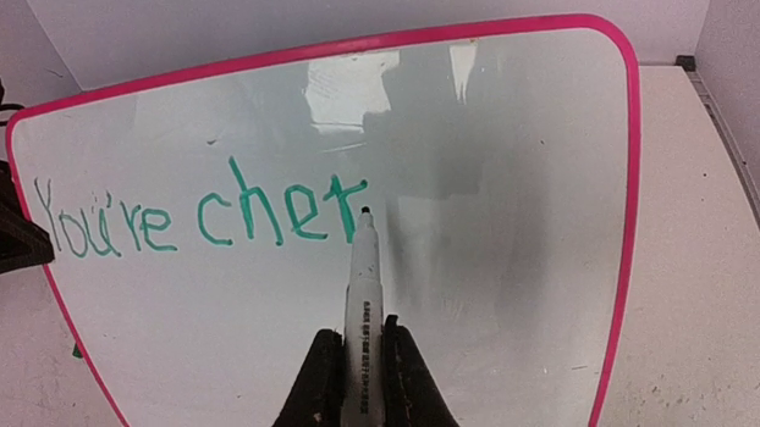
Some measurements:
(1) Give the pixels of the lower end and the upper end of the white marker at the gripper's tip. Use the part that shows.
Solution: (362, 426) and (366, 208)
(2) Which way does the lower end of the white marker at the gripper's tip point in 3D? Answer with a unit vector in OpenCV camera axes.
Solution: (0.02, 0.48, -0.88)
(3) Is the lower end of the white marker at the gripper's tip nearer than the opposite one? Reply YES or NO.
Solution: YES
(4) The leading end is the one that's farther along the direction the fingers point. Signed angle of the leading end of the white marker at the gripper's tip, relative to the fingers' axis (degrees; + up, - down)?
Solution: -8
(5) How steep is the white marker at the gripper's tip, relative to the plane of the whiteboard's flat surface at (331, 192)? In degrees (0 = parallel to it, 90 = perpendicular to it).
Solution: 81°
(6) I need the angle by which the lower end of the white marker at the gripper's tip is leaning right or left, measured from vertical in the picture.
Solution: left by 1°
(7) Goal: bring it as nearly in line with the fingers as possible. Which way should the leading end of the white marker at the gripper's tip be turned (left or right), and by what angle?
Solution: turn it left by 1°
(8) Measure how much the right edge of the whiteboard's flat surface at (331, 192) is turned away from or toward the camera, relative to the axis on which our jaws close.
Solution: toward by 8°
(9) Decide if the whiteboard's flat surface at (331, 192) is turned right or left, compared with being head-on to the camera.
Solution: left
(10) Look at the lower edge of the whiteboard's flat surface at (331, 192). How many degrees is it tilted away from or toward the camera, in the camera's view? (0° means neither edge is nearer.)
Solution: away by 20°
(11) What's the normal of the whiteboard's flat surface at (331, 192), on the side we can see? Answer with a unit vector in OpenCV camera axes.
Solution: (-0.10, 0.38, -0.92)
